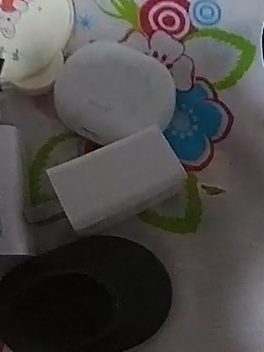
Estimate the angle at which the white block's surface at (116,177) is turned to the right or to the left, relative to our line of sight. Left by 1 deg.
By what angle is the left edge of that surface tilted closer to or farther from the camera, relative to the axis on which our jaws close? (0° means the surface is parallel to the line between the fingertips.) Farther by 1 deg.
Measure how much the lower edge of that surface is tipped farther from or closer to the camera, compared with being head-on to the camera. Closer by 11 deg.
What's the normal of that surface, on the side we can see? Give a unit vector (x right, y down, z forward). x=0.01, y=-0.20, z=-0.98
